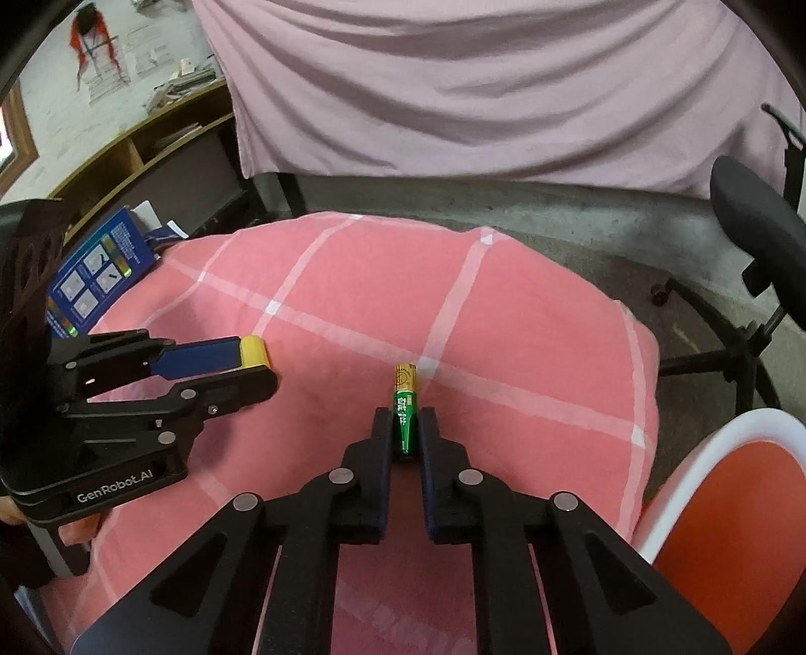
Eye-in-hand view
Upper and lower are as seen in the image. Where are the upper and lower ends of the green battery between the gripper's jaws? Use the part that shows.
(404, 363) and (406, 459)
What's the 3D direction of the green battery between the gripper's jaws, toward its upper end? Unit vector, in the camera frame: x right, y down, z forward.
[-0.01, -0.75, 0.66]
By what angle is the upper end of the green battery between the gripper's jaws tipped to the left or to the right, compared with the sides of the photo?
To the left by 1 degree
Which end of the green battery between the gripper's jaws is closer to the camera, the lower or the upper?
The lower end
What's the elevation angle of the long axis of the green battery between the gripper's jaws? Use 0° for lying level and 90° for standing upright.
1 degree
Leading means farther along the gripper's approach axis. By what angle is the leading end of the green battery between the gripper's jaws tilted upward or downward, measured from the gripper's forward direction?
Upward by 35 degrees
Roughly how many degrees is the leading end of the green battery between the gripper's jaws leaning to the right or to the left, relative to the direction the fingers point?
0 degrees
